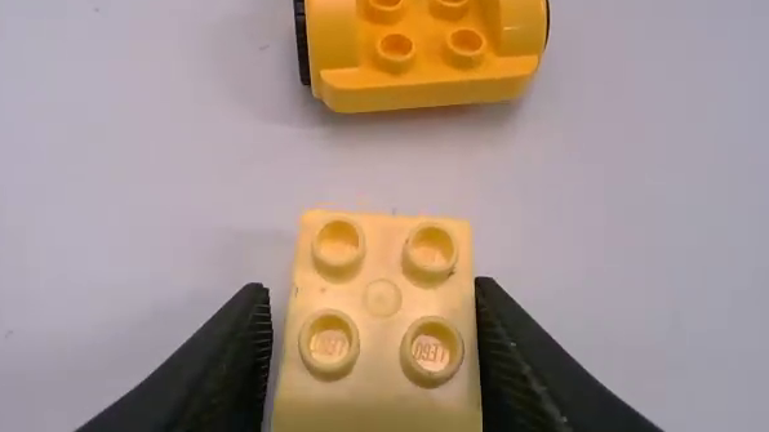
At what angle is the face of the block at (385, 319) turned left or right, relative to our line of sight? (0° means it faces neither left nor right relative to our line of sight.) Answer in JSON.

{"direction": "right", "degrees": 3}

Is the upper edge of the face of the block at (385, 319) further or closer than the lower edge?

Further.

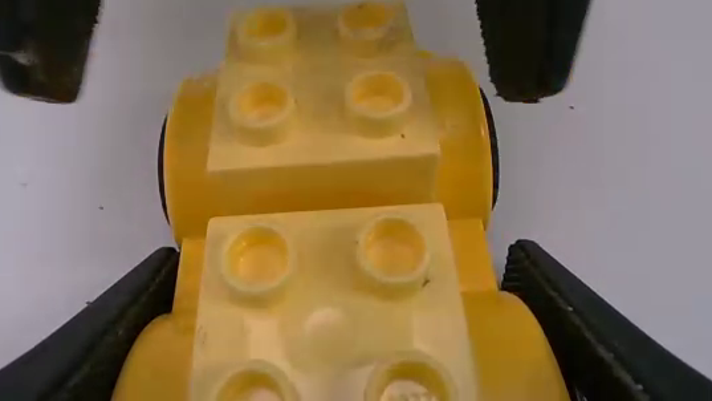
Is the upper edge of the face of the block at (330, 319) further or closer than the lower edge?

Further.

